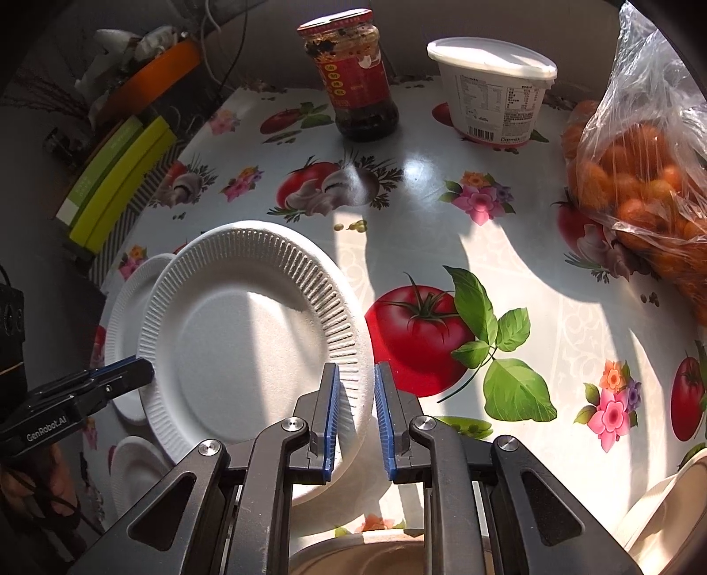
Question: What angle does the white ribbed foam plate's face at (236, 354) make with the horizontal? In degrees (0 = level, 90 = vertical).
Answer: 12°

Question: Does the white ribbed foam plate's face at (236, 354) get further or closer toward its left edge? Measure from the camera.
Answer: further

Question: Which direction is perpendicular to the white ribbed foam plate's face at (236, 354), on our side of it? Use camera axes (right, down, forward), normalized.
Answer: (-0.20, -0.24, -0.95)

